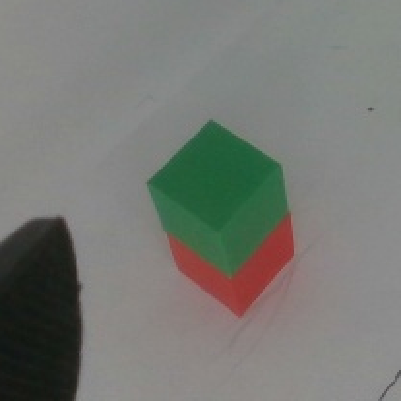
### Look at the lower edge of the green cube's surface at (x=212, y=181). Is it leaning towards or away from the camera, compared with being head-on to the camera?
Towards the camera

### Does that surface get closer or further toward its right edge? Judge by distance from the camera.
Closer

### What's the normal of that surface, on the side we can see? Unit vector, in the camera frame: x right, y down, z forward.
x=-0.20, y=-0.50, z=-0.84

